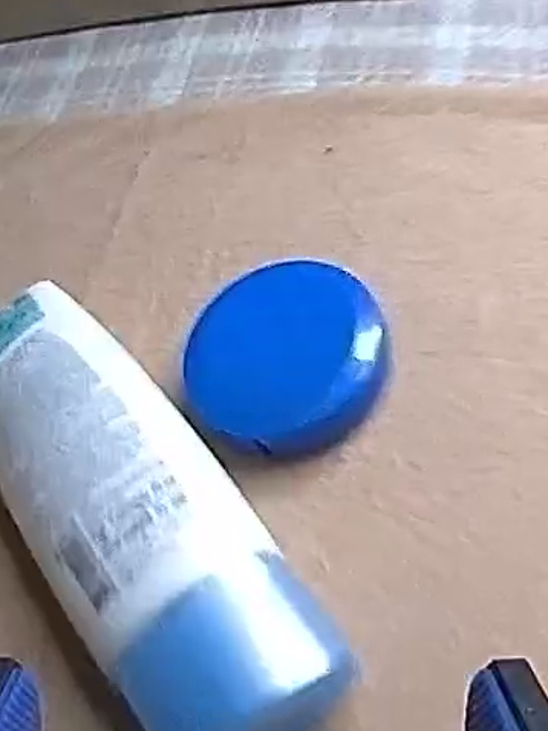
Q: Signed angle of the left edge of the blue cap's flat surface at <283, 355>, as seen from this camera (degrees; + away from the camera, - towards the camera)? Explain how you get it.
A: Normal (right, down, forward): x=-0.32, y=-0.49, z=-0.81
Result: 21
